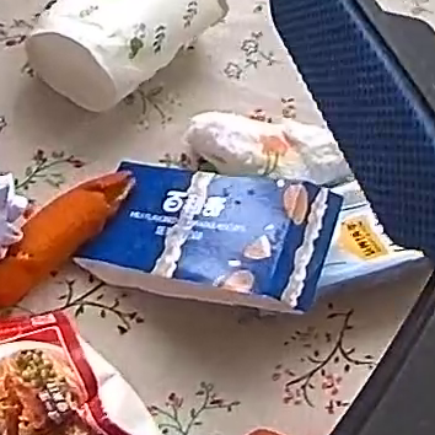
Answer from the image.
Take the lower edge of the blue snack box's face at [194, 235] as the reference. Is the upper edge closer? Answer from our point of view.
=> No.
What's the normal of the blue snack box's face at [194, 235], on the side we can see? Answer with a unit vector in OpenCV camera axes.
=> x=-0.02, y=-0.40, z=-0.91
